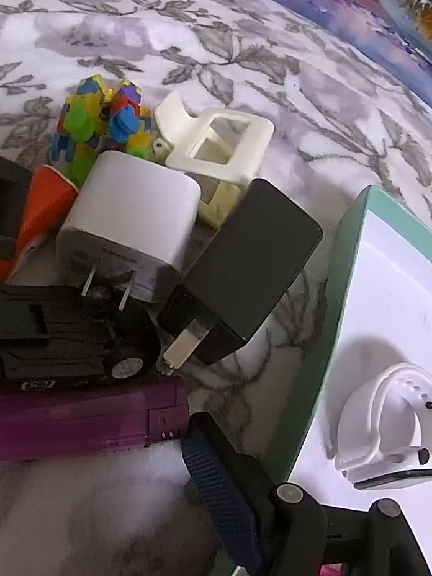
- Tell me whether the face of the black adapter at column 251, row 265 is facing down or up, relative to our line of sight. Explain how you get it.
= Normal (right, down, forward): [0.29, -0.31, -0.90]
Result: Up.
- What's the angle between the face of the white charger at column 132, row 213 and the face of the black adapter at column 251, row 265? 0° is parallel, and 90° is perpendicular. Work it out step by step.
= Normal (right, down, forward): [0.35, -0.47, -0.81]
Other normal: [0.29, -0.31, -0.90]
Result: 11 degrees.
